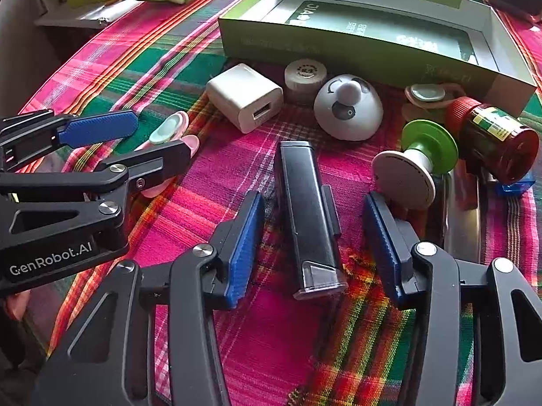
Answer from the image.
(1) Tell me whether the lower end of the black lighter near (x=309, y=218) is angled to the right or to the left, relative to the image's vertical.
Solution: To the right
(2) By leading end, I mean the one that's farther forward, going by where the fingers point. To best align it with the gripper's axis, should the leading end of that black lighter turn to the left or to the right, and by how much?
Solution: Turn it to the right by 13 degrees
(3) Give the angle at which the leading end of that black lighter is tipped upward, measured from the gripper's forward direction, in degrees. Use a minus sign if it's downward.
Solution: 34
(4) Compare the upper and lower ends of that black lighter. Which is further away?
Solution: The upper end
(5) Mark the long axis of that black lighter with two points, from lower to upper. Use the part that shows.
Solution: (x=326, y=296) and (x=293, y=139)
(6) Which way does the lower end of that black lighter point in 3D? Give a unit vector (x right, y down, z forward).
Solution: x=0.11, y=0.89, z=-0.45
